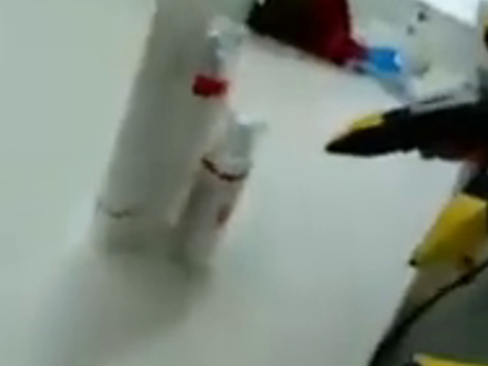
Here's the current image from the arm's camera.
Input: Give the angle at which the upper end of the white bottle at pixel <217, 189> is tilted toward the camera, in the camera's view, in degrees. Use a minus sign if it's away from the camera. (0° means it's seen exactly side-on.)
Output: 28
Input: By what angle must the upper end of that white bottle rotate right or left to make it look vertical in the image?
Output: Turn it left by 23°
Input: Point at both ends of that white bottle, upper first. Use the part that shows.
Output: <247, 117> and <185, 260>
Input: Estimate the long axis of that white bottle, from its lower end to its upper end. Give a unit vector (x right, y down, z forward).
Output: (0.37, -0.82, -0.43)
